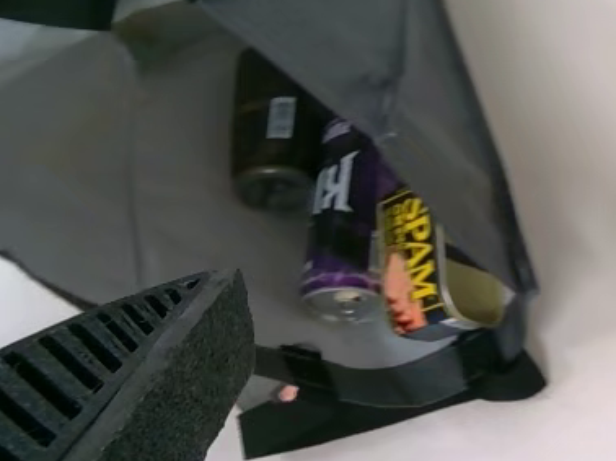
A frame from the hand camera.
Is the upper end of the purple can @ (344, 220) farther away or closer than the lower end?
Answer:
farther away
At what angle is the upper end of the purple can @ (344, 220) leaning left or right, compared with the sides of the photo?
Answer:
right by 4 degrees
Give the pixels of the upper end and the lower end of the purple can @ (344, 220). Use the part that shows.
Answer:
(351, 120) and (337, 320)
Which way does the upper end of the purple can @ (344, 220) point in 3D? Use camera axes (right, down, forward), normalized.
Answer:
[0.08, -0.87, 0.49]
